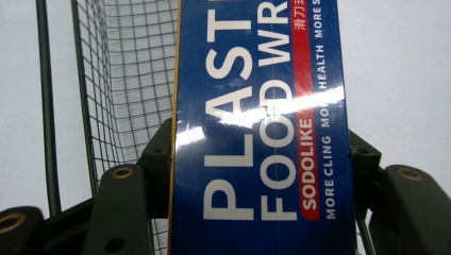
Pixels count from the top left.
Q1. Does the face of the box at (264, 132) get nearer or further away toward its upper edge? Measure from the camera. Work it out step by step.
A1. Normal (right, down, forward): x=-0.04, y=-0.19, z=-0.98
Result: Further away.

